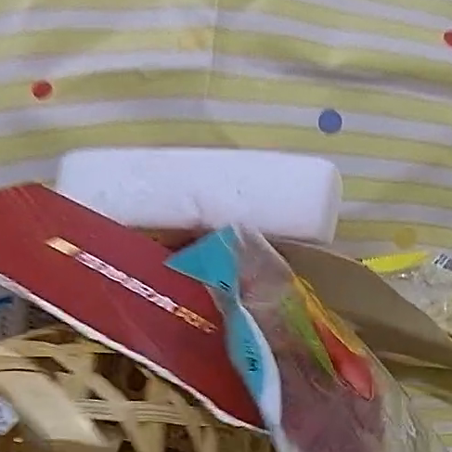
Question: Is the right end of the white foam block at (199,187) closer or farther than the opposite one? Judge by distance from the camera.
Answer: Closer.

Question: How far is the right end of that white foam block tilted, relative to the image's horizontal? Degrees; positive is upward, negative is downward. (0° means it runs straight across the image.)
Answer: -3

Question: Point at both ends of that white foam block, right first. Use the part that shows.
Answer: (341,202) and (56,187)

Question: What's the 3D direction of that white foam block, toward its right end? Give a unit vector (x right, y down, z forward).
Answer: (0.97, 0.12, -0.19)

